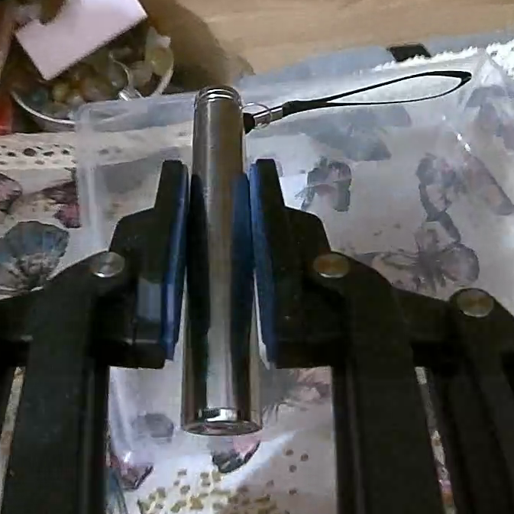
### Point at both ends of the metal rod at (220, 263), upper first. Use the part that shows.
(218, 87) and (222, 435)

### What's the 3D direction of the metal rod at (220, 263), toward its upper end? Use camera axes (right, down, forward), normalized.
x=-0.06, y=-0.87, z=0.49

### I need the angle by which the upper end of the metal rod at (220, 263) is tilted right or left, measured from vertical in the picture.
1° left

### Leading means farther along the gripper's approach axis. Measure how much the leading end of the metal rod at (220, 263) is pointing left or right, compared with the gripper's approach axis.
0°

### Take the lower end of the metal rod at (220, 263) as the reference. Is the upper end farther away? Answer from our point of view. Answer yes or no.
Yes

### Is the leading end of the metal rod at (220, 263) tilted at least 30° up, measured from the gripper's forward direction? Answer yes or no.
No

